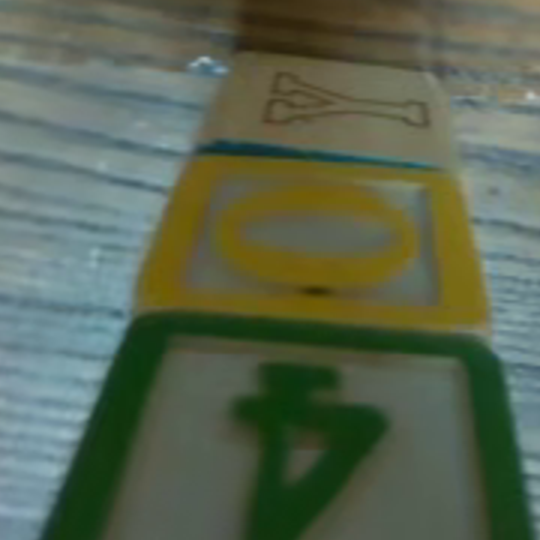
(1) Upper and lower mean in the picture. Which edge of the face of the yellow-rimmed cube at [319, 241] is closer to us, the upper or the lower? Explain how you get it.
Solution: Normal (right, down, forward): [0.06, -0.84, -0.54]
Result: Lower
